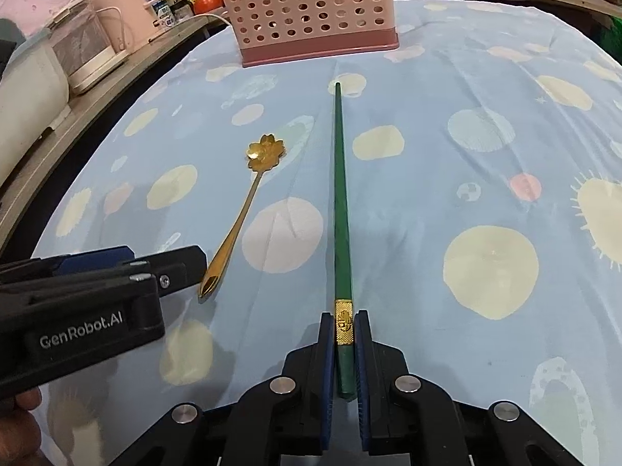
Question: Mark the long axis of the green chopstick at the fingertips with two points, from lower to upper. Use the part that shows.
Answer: 347,400 and 337,82

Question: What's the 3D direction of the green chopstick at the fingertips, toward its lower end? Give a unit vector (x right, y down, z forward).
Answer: [-0.03, 0.78, -0.63]

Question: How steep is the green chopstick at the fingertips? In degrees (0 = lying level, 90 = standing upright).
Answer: 2 degrees

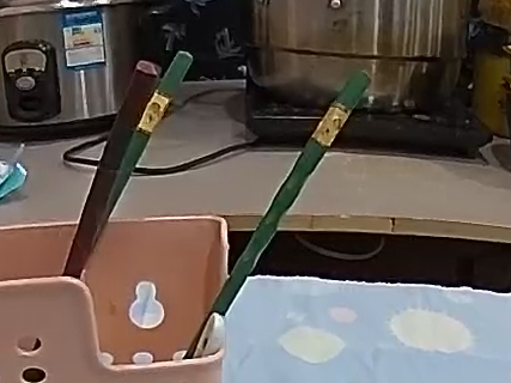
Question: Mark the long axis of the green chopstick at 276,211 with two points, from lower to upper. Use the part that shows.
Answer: 191,356 and 364,71

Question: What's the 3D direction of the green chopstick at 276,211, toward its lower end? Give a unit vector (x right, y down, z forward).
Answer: [-0.50, 0.87, -0.06]

